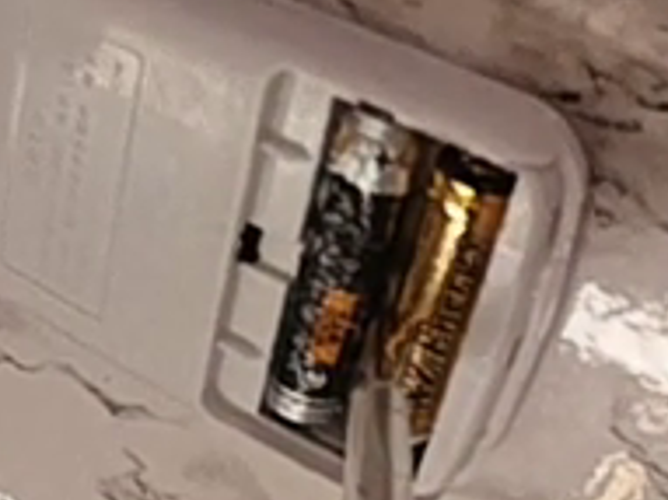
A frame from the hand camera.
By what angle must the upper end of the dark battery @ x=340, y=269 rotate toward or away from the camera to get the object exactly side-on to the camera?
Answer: Turn it away from the camera by 29 degrees.
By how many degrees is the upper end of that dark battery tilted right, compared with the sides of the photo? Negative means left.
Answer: 15
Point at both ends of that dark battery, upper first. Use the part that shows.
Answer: x=383, y=111 and x=297, y=426
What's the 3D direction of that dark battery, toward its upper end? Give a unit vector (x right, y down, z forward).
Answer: [0.23, -0.86, -0.46]
